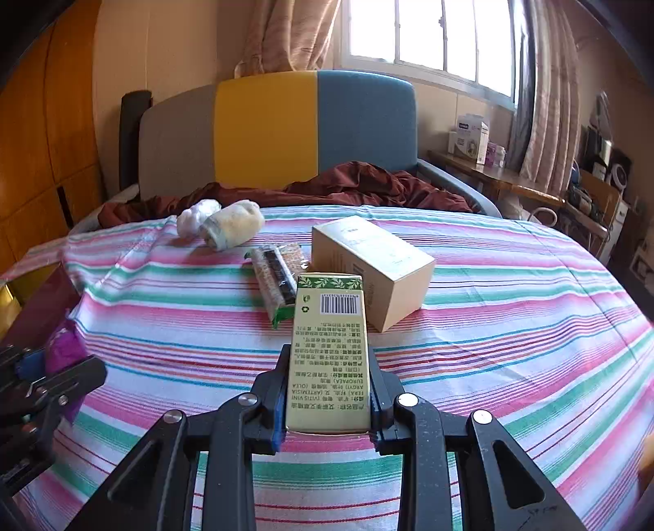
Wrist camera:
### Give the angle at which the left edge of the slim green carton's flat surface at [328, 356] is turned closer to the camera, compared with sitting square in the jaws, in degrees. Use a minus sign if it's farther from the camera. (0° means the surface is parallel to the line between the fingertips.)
2

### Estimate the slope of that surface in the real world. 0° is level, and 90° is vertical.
17°

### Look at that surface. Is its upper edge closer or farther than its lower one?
Farther

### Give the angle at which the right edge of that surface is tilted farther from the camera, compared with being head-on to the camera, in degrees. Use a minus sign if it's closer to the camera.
3

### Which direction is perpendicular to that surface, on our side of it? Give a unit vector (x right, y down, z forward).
(0.04, -0.64, -0.77)

